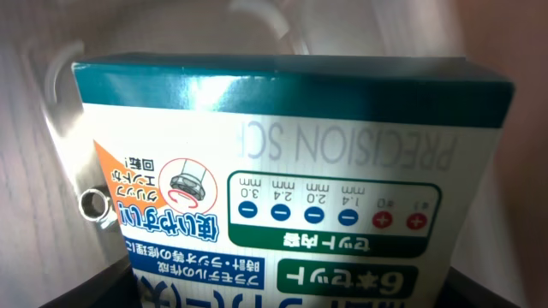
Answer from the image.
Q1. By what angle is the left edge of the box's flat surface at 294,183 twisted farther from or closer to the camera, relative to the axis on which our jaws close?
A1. Farther by 6°.

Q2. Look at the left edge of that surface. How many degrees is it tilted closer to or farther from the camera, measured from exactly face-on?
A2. Farther by 3°.

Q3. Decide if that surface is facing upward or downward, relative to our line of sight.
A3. Down.

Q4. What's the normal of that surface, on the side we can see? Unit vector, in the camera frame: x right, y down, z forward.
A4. (-0.11, 0.37, -0.92)

